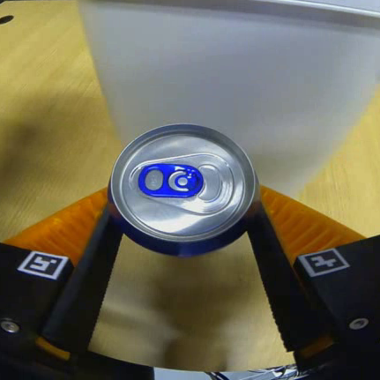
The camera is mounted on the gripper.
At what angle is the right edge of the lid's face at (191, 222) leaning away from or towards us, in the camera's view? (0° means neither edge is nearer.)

Away by 4°

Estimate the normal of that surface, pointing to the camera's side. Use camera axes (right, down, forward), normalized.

[0.06, -0.17, -0.98]

